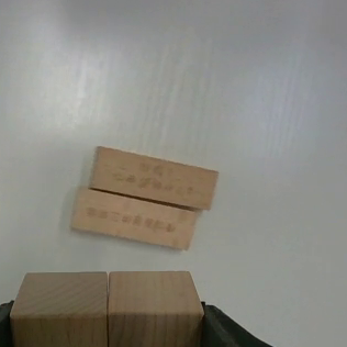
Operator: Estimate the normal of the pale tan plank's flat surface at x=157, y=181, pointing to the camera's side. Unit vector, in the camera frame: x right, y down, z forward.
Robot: x=0.23, y=0.01, z=-0.97
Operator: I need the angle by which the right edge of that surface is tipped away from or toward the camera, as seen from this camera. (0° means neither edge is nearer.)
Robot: away from the camera by 11°
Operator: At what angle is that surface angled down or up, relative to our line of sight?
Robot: down by 1°
